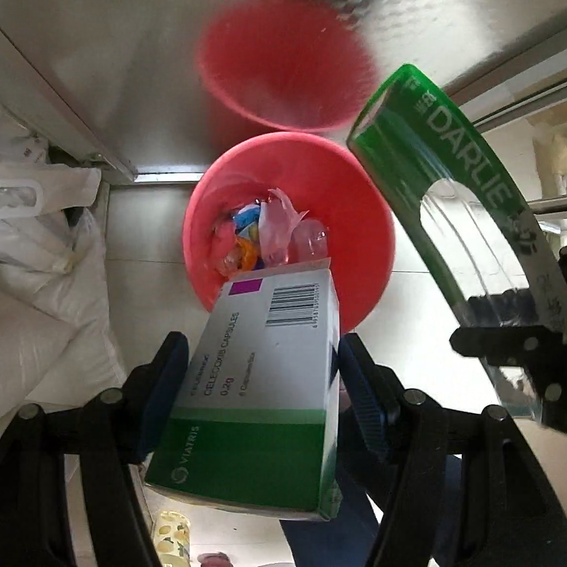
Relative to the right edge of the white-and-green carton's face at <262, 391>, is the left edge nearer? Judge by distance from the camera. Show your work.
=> Normal (right, down, forward): (-0.20, -0.79, -0.58)
Result: No
